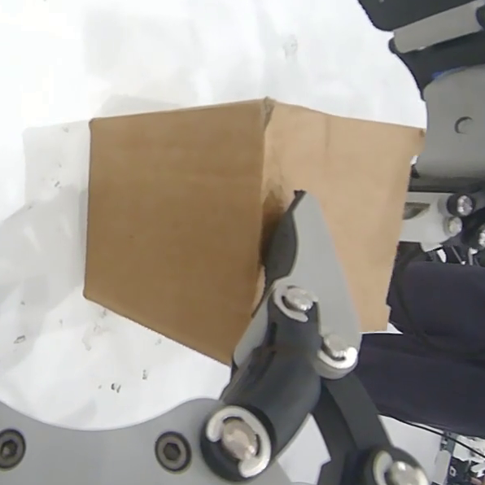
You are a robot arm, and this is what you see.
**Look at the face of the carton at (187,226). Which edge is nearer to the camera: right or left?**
the right edge

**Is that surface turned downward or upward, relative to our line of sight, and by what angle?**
6° downward

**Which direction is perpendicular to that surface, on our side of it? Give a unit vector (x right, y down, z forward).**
[-0.51, 0.11, -0.85]

